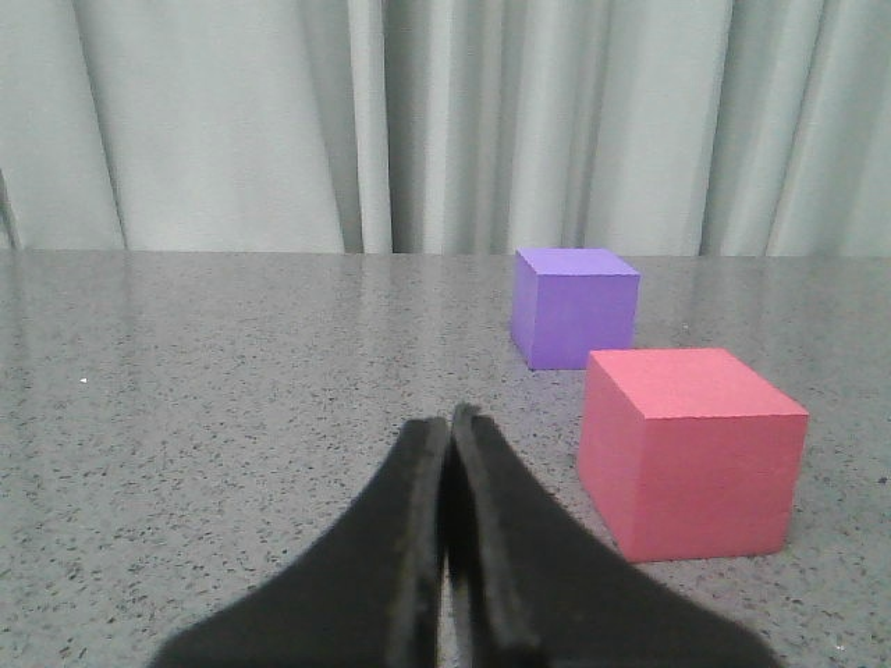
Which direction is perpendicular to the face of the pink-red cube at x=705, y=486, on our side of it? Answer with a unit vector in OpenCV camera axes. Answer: (0.12, 0.37, -0.92)
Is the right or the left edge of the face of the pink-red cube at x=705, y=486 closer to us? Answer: Left.
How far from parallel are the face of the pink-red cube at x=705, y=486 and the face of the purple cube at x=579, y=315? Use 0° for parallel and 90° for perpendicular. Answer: 1 degree.
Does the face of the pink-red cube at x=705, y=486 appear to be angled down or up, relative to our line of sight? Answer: Down.
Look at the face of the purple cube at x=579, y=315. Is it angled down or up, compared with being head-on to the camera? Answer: Down.
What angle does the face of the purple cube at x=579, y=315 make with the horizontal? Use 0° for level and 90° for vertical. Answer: 89 degrees.
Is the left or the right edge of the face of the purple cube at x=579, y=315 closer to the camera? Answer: Left.
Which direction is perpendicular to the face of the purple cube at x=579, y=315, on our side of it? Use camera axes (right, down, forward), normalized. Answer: (0.10, 0.38, -0.92)
